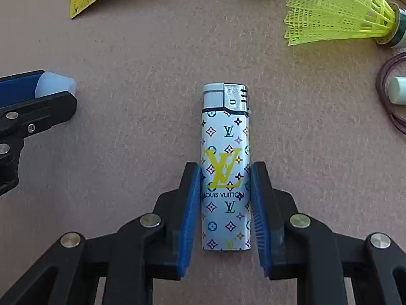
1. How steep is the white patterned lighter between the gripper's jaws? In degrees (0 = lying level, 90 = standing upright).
1°
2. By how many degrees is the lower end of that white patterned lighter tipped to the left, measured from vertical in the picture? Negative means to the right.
-1
